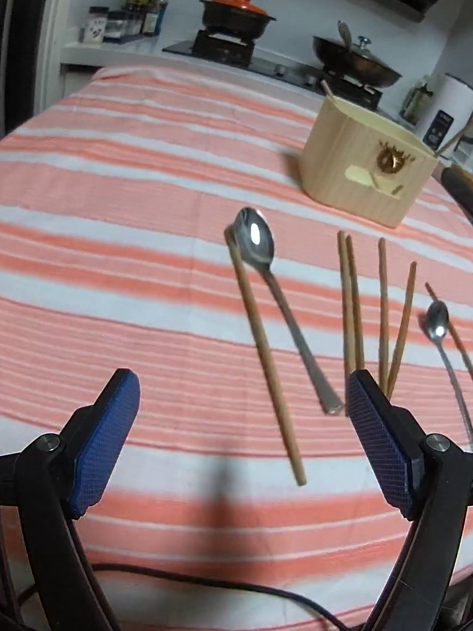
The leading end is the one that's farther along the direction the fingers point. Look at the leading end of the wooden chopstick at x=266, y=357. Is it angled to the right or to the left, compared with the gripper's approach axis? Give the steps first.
Ends: upper x=227, y=228; lower x=303, y=485
Axis, lower to upper (right, down, forward): [-0.20, -0.78, 0.59]
Fingers: [0.00, -0.35, 0.94]
Result: to the left
